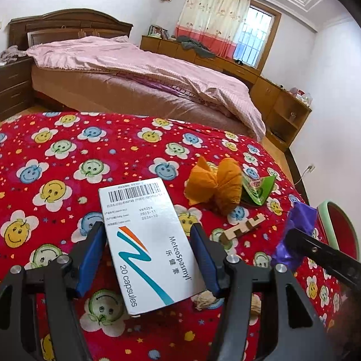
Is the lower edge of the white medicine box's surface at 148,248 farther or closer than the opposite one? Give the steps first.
Normal (right, down, forward): x=0.21, y=-0.61, z=-0.76
Result: closer
